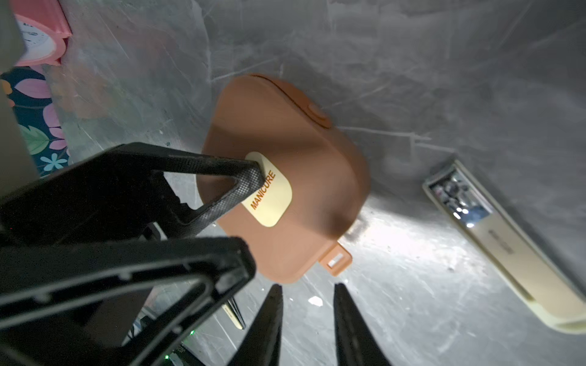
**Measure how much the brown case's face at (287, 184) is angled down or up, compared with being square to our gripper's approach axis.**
10° up.

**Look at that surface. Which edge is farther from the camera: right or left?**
Left.

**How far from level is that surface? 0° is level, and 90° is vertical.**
5°.

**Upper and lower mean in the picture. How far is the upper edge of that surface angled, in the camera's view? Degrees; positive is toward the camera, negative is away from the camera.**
18

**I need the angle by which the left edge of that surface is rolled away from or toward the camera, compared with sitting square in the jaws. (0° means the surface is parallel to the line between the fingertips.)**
22° away.

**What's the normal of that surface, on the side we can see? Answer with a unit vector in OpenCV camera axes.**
(-0.40, 0.27, -0.88)

